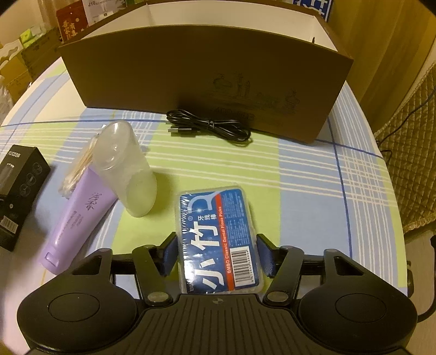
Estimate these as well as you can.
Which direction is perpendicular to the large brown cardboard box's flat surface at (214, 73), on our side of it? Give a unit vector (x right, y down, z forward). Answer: (-0.26, 0.83, -0.49)
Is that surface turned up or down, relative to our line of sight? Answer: Down.
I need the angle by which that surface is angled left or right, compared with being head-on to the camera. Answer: 18° left.
